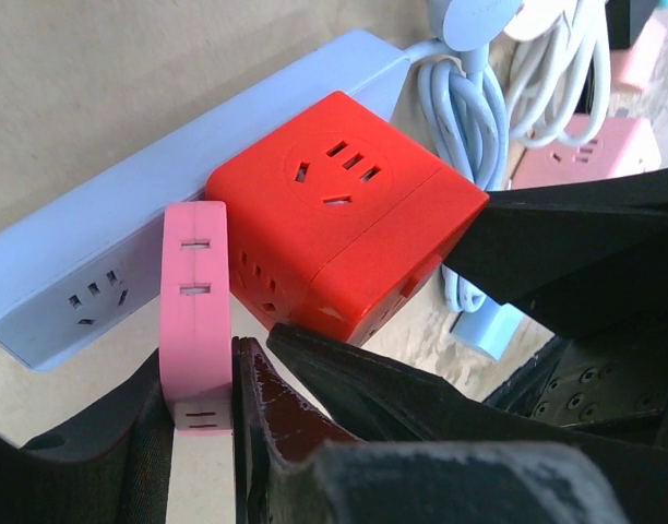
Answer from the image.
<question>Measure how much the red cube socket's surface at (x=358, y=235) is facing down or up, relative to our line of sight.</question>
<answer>31° up</answer>
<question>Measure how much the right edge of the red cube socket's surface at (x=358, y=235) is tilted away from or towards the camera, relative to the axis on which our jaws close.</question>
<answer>1° towards</answer>
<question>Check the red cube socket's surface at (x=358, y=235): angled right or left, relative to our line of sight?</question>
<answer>right</answer>
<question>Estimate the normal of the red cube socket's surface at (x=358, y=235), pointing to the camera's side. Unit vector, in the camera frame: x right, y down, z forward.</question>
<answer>x=0.18, y=-0.45, z=-0.87</answer>
